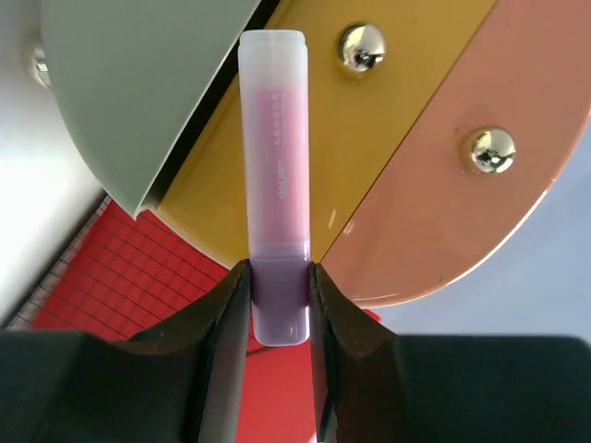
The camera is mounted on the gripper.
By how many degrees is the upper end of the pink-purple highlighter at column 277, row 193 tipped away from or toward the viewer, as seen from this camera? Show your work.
Ends: upper column 272, row 29; lower column 282, row 346
Axis, lower to upper (right, down, forward): (-0.02, -0.98, -0.20)
Result: toward by 9 degrees
